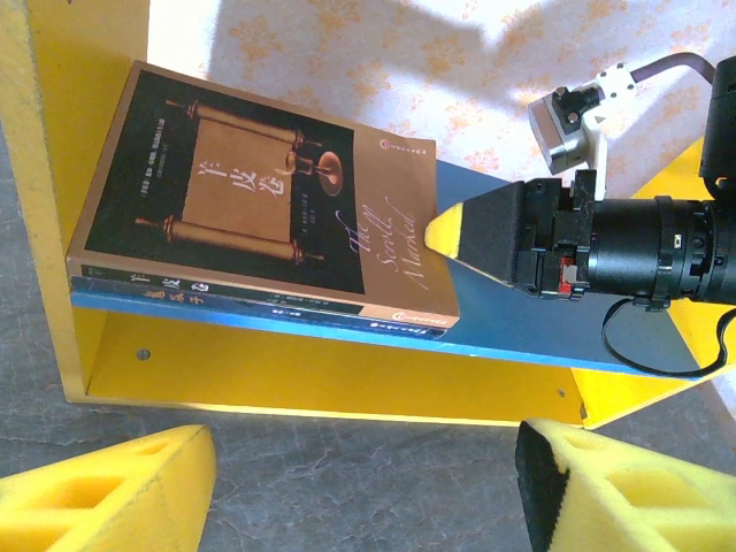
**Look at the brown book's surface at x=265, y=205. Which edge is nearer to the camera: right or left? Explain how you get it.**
Normal (right, down, forward): [0.41, -0.51, -0.76]
Result: the left edge

